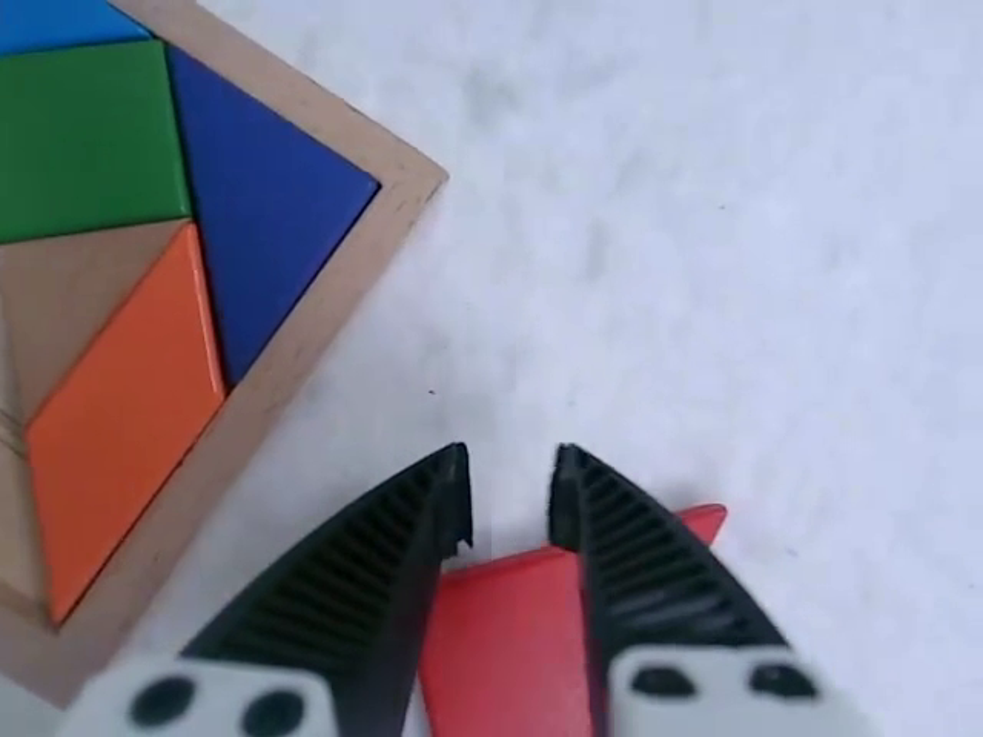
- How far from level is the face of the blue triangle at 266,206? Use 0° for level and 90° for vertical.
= 3 degrees
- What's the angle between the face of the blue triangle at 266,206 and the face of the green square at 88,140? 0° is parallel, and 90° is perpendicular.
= 0 degrees
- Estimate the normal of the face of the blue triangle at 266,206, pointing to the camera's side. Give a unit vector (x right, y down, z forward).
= (0.13, -0.02, -0.99)
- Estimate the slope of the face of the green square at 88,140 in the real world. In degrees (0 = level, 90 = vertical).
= 3 degrees
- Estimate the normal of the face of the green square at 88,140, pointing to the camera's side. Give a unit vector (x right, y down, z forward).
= (0.12, -0.03, -0.99)
